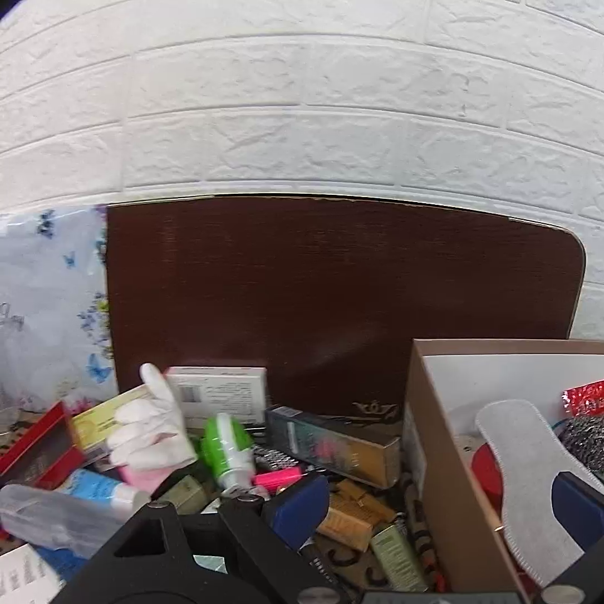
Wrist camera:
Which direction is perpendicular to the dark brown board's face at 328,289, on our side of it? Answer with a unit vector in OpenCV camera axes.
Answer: x=-0.15, y=0.31, z=-0.94
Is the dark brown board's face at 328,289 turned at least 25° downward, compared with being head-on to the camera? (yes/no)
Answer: No
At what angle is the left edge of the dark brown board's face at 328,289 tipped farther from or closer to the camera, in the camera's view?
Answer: 5° farther
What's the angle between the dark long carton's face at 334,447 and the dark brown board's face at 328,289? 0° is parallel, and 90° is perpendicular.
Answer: 38°
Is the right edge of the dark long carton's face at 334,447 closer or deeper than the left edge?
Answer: Closer
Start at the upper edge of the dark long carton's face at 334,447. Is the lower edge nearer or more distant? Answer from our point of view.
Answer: More distant
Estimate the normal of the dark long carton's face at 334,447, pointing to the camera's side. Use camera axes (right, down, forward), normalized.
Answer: x=-0.72, y=0.14, z=-0.68
